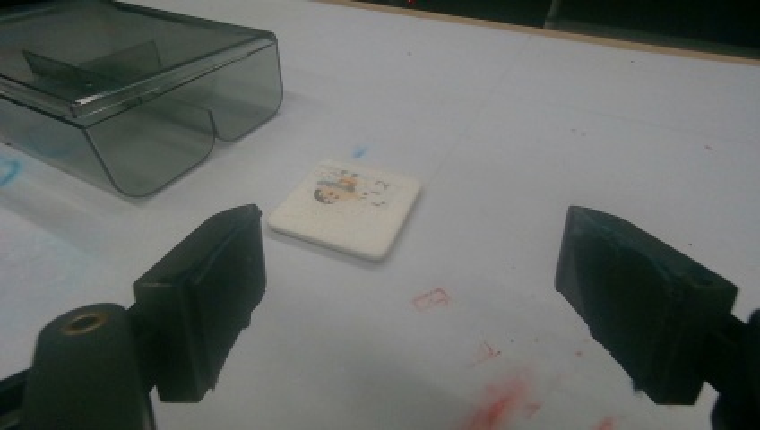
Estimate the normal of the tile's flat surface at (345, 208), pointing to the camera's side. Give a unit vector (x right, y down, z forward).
(0.02, -0.73, -0.68)
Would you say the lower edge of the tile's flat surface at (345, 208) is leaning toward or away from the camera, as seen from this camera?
toward the camera
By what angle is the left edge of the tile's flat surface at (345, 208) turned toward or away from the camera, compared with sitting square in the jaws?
0°
